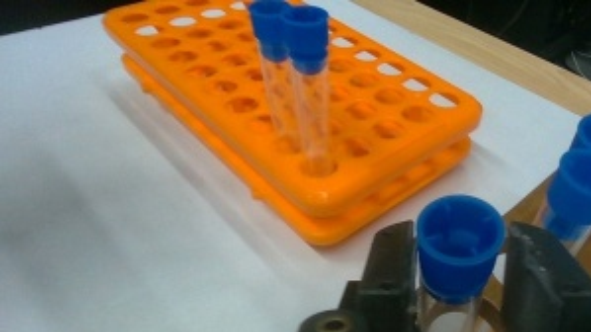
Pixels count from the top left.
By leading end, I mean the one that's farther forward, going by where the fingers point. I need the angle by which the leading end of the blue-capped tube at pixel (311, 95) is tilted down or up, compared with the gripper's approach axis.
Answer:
Down by 53 degrees.
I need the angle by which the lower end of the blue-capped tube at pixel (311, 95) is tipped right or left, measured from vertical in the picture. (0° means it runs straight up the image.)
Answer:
Right by 4 degrees.
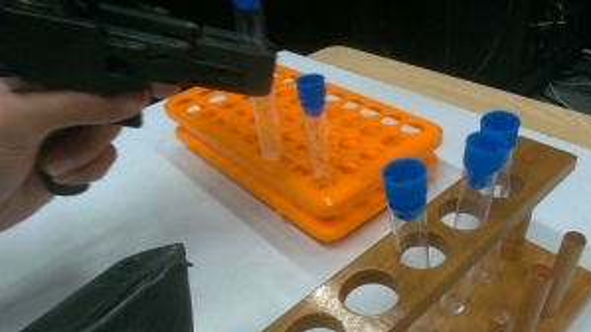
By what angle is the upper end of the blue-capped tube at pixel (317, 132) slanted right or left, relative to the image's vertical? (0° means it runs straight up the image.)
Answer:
Left by 7 degrees.
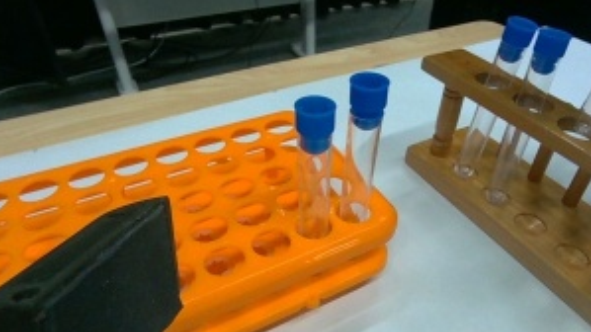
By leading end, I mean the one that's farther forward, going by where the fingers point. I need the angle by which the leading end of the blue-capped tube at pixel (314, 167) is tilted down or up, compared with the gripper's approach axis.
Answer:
Down by 65 degrees.
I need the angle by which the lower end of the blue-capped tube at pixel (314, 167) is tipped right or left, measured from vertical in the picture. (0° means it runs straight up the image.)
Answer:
Left by 1 degree.
